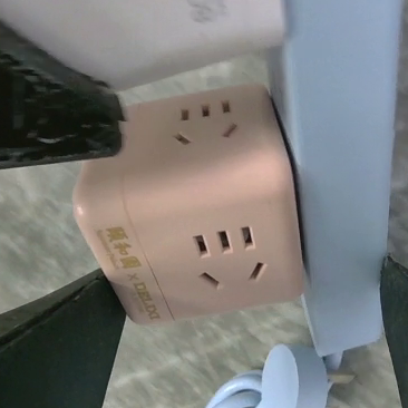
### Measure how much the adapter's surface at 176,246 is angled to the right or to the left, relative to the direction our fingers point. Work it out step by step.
Normal (right, down, forward): x=-0.01, y=0.62, z=-0.78
Fingers: x=0.10, y=-0.75, z=0.65
Result: 6 degrees right

